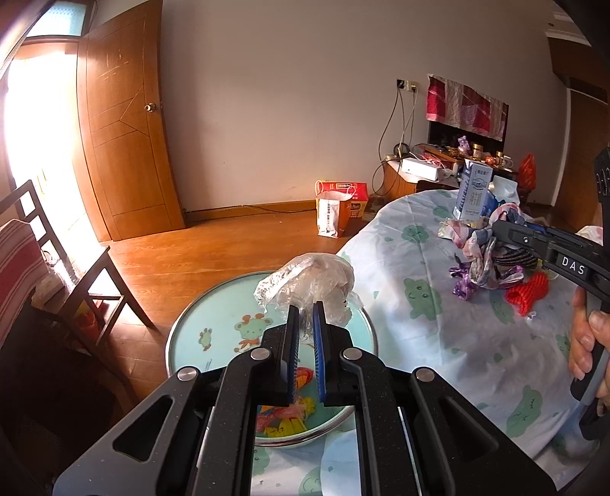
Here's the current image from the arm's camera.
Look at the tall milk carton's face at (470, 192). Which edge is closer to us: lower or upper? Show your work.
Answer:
Normal (right, down, forward): (-0.18, 0.55, -0.81)
Result: Upper.
